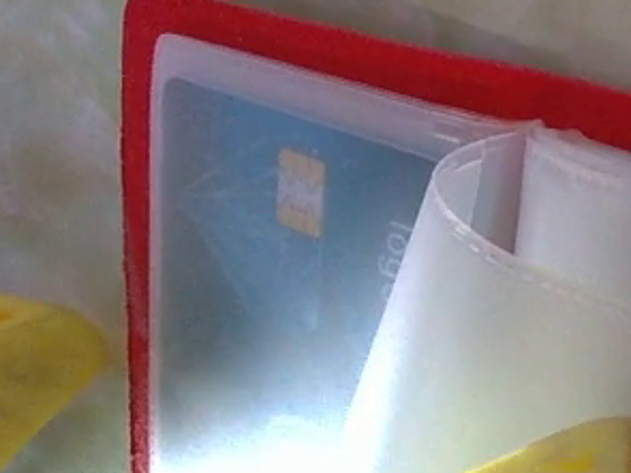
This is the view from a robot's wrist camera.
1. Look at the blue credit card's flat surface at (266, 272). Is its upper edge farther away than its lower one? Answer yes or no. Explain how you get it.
Normal (right, down, forward): [-0.75, 0.23, -0.62]
Result: No
